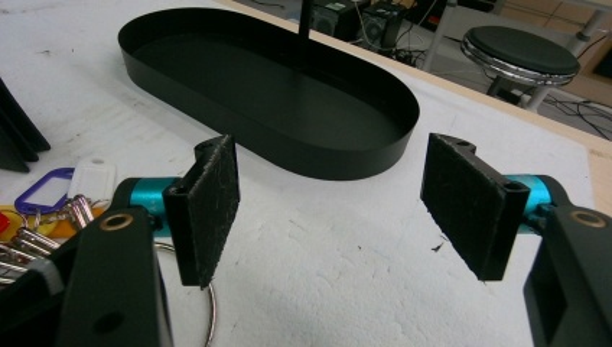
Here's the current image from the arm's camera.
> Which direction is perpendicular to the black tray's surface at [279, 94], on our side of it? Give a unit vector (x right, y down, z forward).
x=0.13, y=-0.70, z=-0.71
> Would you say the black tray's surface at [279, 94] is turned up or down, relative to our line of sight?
up
